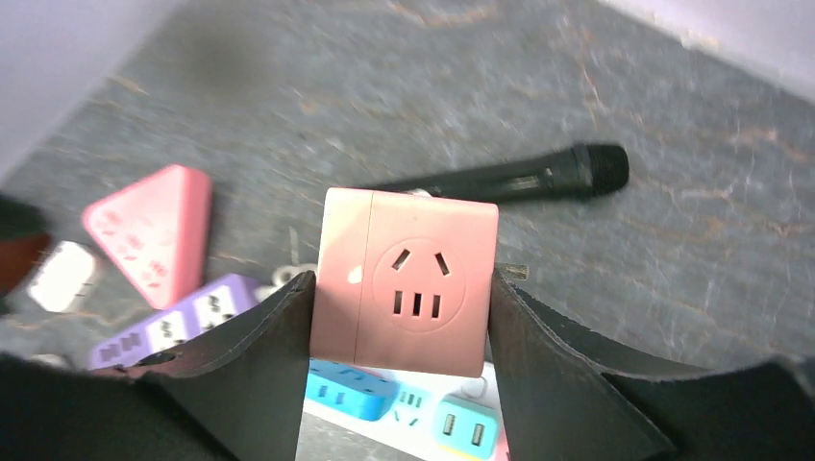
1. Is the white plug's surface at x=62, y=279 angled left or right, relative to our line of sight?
Left.
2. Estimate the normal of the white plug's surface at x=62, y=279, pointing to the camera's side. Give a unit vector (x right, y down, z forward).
[-0.19, -0.29, -0.94]
